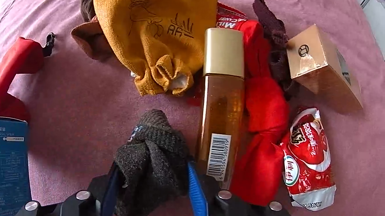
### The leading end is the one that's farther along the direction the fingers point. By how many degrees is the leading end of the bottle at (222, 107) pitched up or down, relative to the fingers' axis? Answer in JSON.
{"direction": "up", "degrees": 75}

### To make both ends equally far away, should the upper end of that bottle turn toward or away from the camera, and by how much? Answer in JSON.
{"turn": "toward", "degrees": 7}

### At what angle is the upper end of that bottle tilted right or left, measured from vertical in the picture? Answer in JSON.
{"direction": "right", "degrees": 4}

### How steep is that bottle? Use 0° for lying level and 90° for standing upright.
10 degrees

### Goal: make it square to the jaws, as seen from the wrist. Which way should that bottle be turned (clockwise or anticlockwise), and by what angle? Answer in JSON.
{"turn": "anticlockwise", "degrees": 5}

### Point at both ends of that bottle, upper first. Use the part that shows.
(222, 27) and (212, 186)

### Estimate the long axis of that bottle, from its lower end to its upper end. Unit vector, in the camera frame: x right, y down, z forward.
(0.08, -0.99, 0.08)

